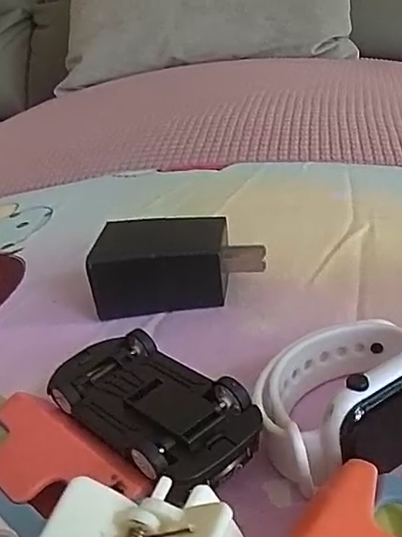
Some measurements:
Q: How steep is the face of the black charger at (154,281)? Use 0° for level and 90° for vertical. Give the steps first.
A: Normal (right, down, forward): [-0.05, 0.39, -0.92]
Up: [-0.17, -0.85, -0.49]
Result: 82 deg
